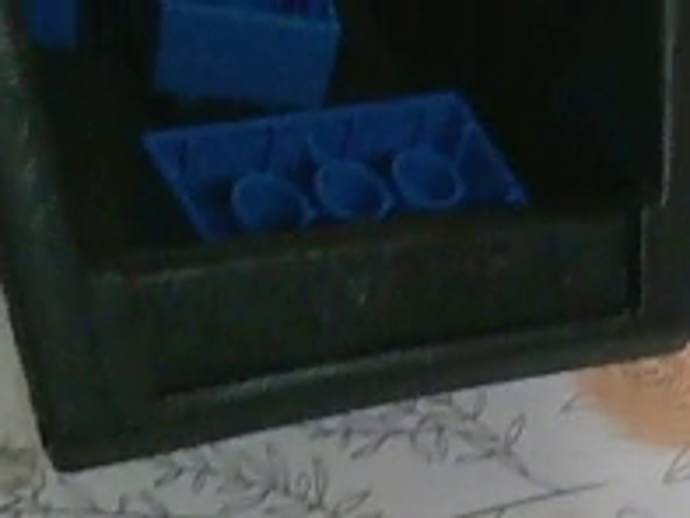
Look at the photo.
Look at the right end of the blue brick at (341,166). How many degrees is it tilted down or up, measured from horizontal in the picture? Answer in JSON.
{"direction": "up", "degrees": 6}
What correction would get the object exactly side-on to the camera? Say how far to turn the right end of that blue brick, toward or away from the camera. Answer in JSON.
{"turn": "toward", "degrees": 25}
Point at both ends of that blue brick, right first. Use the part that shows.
(517,147) and (156,186)
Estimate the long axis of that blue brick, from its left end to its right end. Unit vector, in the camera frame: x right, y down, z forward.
x=0.89, y=-0.17, z=0.41
